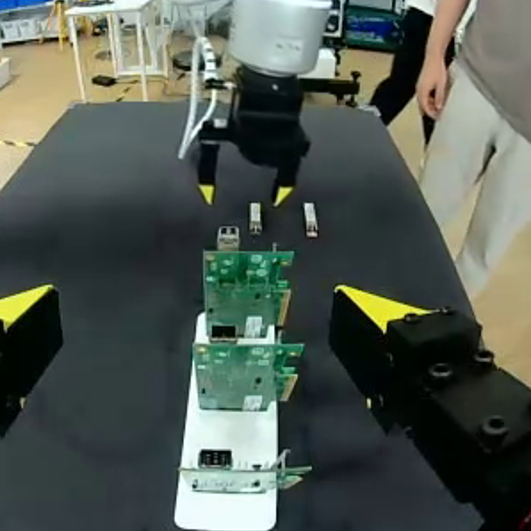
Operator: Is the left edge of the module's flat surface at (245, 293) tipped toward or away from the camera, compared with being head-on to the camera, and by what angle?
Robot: 0°
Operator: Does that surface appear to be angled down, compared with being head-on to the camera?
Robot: yes
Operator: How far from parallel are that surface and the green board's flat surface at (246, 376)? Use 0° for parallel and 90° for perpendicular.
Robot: 1°
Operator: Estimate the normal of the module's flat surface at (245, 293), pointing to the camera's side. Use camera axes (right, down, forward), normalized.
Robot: [0.04, 0.75, -0.66]
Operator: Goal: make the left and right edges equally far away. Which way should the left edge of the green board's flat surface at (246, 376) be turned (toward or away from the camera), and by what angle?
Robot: turn it away from the camera by 1°
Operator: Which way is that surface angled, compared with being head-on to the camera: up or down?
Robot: down
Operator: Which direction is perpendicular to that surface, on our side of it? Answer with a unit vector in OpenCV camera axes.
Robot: [0.06, 0.75, -0.66]
